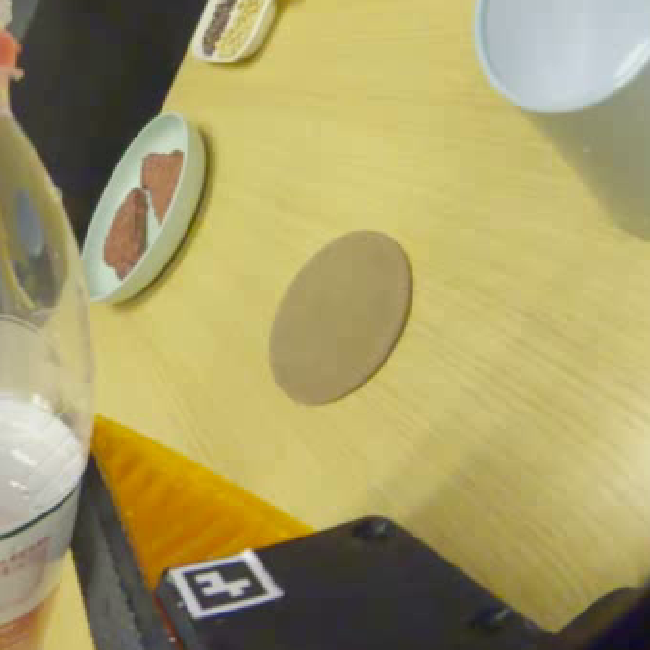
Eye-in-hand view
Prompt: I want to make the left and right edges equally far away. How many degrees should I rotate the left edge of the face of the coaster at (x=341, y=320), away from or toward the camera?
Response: Turn it toward the camera by 51 deg.

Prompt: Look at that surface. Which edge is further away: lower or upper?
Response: The upper edge.

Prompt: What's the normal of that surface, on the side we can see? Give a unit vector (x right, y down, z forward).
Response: x=-0.75, y=-0.33, z=-0.58

